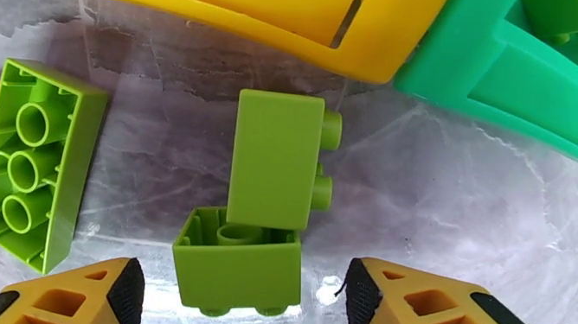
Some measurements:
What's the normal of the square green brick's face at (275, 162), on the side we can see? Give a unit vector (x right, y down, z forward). [0.05, 0.22, -0.97]
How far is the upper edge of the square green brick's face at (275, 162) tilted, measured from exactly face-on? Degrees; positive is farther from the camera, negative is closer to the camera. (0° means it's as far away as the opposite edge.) -13
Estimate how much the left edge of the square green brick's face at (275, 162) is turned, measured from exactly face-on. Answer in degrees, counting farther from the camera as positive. -1
